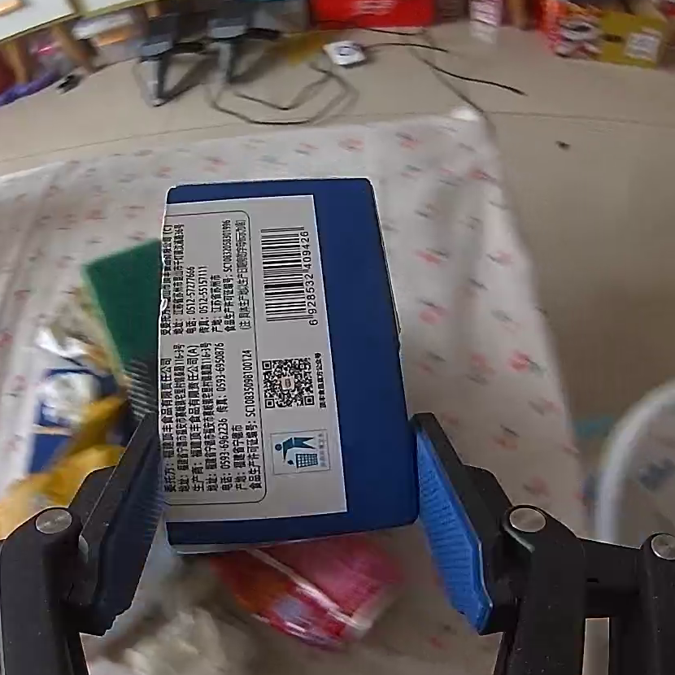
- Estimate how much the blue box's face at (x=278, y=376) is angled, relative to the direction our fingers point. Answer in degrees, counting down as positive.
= -32
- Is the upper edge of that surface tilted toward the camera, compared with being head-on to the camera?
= nope
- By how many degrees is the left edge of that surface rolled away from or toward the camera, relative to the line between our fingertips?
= away by 3°
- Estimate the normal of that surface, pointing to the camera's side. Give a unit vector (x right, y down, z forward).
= x=0.05, y=-0.22, z=-0.97
